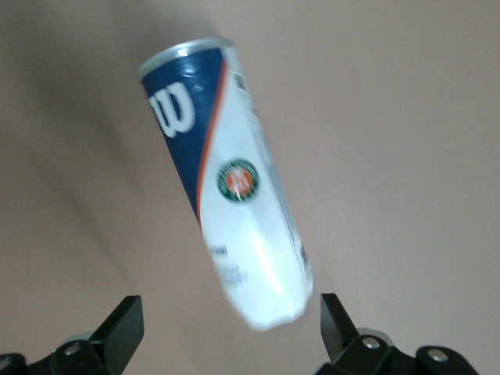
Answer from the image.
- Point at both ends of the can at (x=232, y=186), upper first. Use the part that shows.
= (x=183, y=43) and (x=281, y=325)
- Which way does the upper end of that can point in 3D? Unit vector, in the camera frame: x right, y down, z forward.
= [-0.32, -0.94, -0.16]
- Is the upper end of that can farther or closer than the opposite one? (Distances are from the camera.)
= Closer.
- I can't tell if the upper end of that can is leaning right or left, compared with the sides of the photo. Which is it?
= Left.
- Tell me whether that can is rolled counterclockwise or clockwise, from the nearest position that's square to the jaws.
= Counterclockwise.
